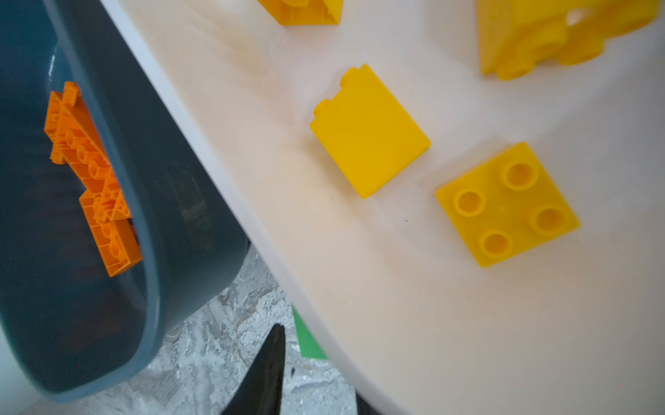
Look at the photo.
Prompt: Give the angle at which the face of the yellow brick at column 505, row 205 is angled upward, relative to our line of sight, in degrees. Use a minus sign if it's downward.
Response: -3

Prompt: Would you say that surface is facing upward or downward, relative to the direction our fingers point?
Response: upward

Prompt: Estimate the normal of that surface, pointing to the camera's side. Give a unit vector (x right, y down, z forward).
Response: [-0.37, 0.06, -0.93]

